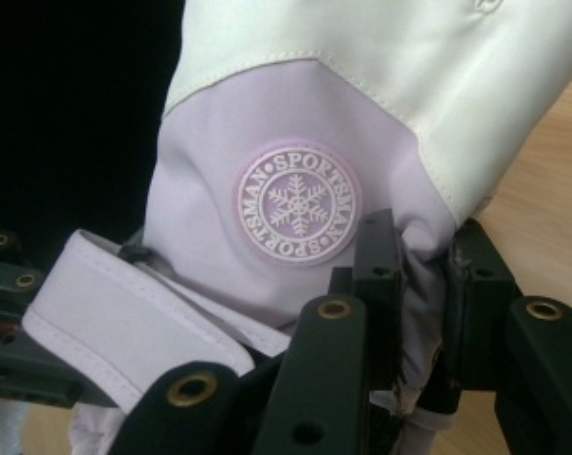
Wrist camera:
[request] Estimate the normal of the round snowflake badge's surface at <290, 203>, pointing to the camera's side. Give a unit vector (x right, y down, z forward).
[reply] [-0.24, 0.09, -0.97]
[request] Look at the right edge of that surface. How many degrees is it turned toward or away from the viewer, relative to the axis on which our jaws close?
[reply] toward the viewer by 2°
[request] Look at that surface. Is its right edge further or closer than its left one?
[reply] closer
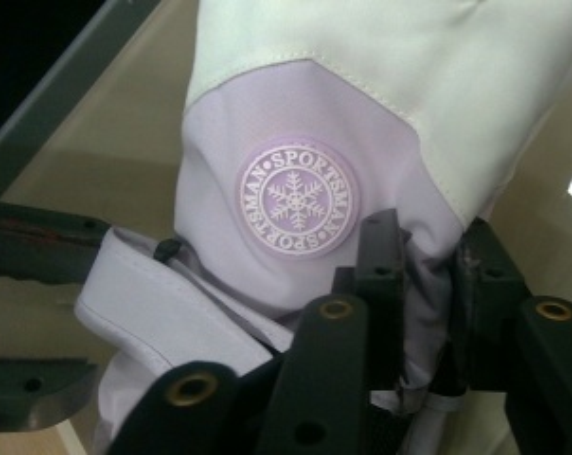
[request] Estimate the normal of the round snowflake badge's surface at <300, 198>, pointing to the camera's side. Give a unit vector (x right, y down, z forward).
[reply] [-0.31, 0.00, -0.95]
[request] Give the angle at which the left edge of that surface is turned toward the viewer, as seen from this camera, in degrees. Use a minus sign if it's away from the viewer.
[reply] -16
